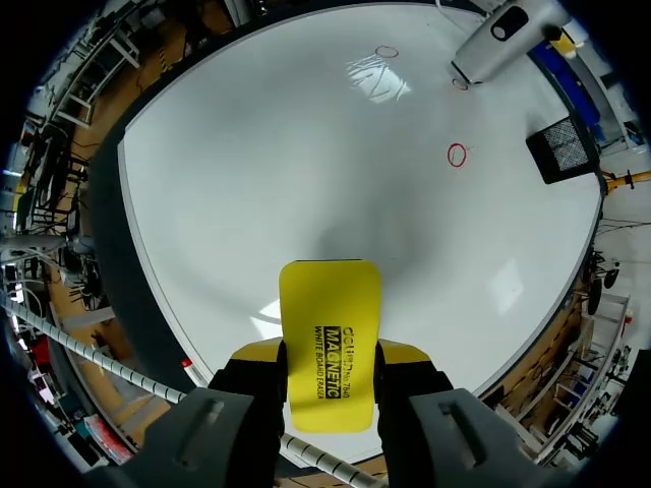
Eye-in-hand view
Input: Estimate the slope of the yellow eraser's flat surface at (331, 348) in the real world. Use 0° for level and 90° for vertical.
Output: 3°.
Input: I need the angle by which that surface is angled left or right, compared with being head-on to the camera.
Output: 1° left.
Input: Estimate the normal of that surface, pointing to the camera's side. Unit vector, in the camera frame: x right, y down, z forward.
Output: x=-0.04, y=-0.07, z=-1.00
